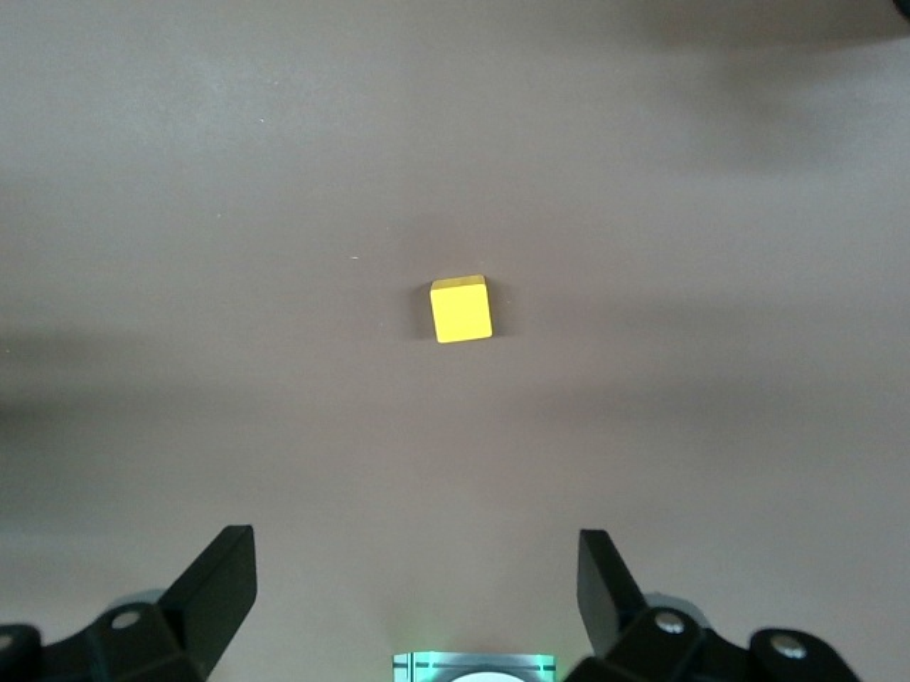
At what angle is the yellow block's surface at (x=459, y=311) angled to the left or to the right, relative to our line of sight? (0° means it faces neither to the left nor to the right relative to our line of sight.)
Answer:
0°.
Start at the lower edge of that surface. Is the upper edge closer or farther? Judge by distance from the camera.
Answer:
Closer.
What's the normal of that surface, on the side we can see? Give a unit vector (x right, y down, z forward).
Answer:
[0.00, 0.25, -0.97]
